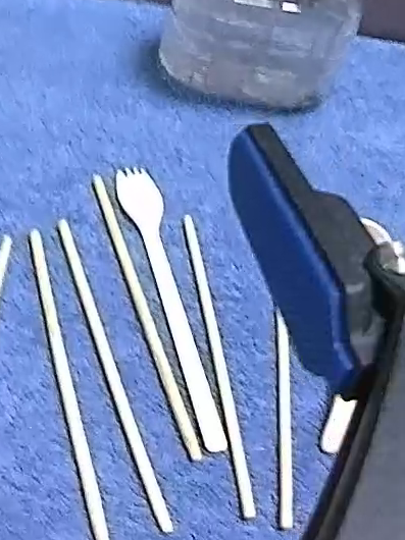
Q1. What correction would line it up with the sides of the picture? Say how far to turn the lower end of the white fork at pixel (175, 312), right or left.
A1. Turn it 17 deg left.

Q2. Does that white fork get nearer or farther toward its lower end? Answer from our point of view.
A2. Nearer.

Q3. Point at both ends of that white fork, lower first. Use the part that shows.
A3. (218, 453) and (130, 168)

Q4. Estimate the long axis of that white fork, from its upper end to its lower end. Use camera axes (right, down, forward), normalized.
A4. [0.30, 0.83, -0.46]

